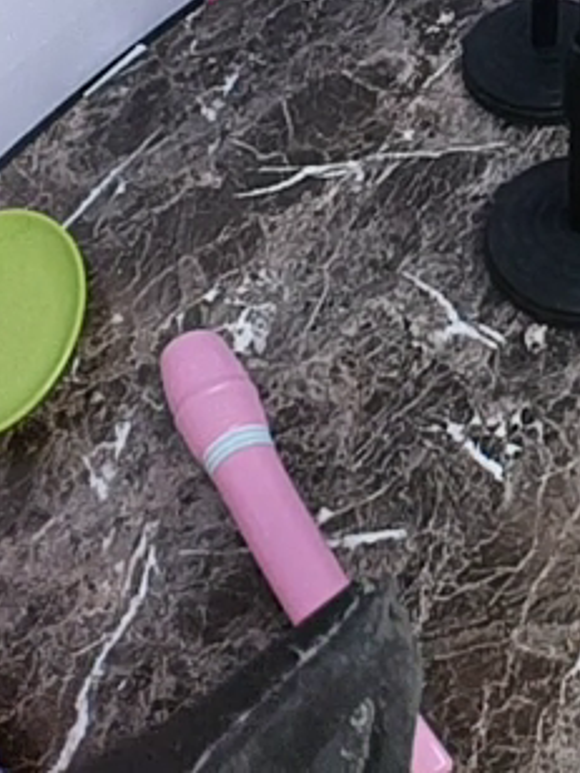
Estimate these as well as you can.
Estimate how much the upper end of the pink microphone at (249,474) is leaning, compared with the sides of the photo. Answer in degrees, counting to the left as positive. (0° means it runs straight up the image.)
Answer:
27
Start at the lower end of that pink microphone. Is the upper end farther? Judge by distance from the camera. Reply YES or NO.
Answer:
YES
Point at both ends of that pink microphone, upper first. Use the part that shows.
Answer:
(184,335) and (325,609)
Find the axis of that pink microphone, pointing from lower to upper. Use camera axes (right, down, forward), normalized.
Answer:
x=-0.43, y=-0.82, z=0.37
